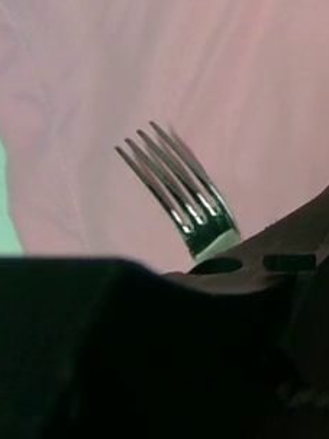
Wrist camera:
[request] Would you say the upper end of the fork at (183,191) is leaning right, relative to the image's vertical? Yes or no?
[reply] no
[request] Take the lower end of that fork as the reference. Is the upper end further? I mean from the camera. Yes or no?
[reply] yes
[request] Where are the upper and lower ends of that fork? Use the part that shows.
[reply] (136,131) and (228,249)
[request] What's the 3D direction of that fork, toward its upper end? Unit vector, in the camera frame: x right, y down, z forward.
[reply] (-0.53, -0.74, 0.42)
